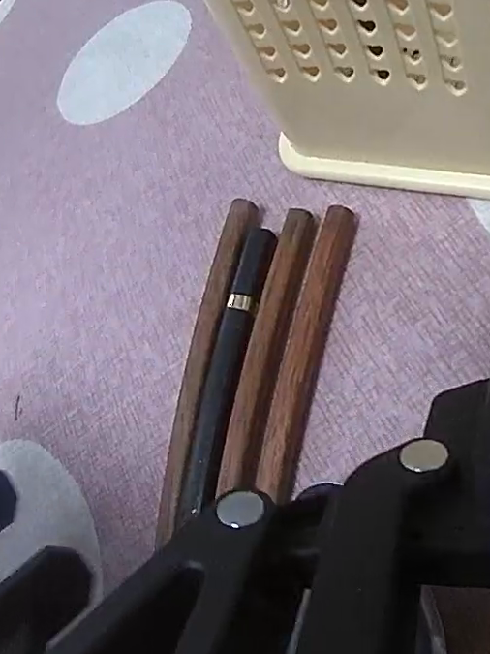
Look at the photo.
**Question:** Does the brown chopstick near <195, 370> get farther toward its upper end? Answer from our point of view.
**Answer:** Yes

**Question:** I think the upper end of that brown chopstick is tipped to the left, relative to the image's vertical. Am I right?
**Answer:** No

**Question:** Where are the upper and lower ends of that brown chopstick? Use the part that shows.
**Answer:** <244, 199> and <164, 544>

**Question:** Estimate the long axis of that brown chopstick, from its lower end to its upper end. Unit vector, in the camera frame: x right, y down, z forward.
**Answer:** x=0.26, y=-0.94, z=0.23

